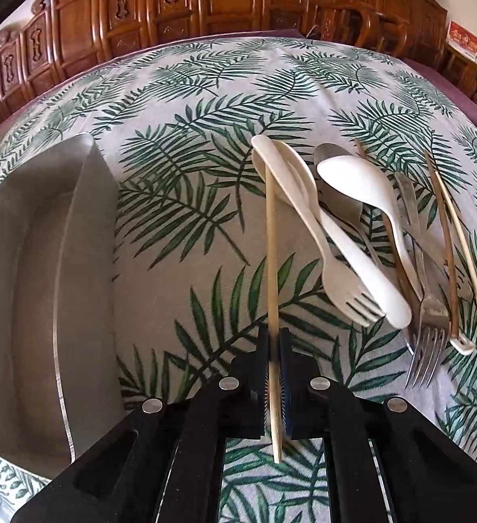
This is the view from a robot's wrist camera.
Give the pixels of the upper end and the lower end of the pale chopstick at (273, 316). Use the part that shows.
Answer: (269, 167) and (277, 463)
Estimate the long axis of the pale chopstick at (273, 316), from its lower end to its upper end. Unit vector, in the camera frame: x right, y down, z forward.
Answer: [0.04, -0.89, 0.46]
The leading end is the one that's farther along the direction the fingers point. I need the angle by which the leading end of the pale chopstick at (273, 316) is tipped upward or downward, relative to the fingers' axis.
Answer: up by 50 degrees
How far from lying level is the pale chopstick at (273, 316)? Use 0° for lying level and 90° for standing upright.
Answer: 3 degrees
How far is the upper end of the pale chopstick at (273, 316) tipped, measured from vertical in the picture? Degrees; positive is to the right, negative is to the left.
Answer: -2
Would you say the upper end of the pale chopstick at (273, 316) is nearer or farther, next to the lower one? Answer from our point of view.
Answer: farther
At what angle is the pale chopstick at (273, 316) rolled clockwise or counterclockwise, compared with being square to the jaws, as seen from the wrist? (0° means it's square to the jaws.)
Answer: CCW by 2 degrees
